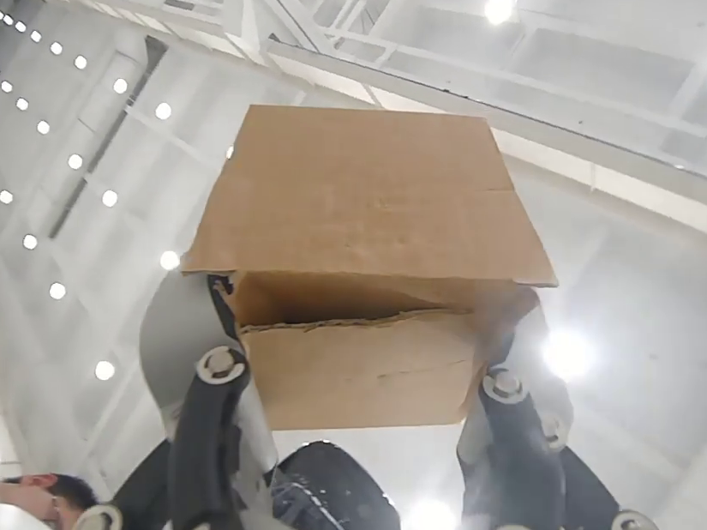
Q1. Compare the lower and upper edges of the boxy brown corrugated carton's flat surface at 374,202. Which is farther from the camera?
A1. The upper edge.

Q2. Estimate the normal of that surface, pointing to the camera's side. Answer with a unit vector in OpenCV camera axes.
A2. x=0.02, y=-0.68, z=-0.74

